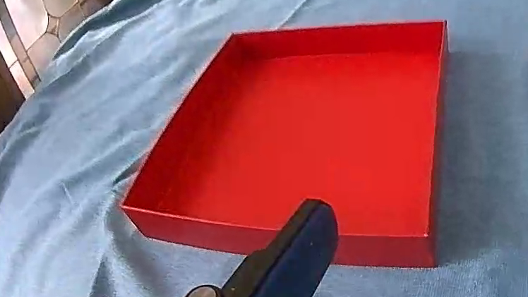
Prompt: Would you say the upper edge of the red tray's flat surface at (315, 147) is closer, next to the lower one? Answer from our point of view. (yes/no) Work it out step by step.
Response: Normal (right, down, forward): (-0.35, -0.69, -0.64)
Result: no

